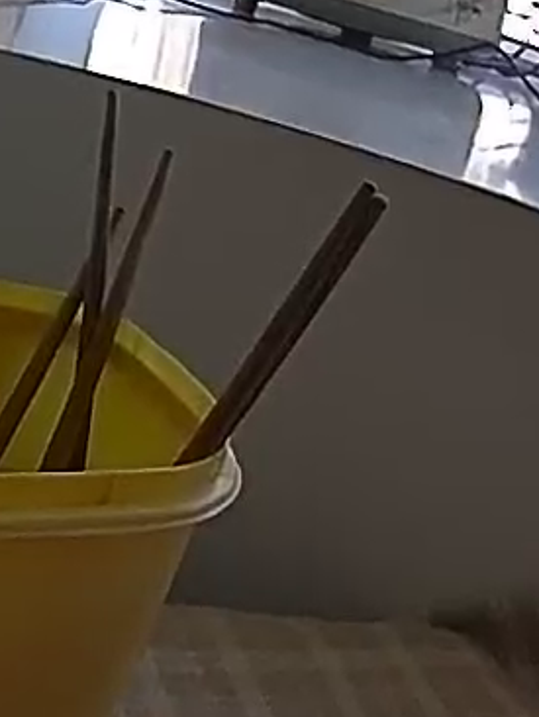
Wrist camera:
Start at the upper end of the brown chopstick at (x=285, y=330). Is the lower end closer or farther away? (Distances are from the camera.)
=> farther away
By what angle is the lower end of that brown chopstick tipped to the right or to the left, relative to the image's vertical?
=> left by 35°
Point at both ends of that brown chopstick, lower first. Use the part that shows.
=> (x=186, y=469) and (x=379, y=190)
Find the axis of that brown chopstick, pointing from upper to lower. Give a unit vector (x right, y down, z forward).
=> (-0.56, 0.77, 0.31)
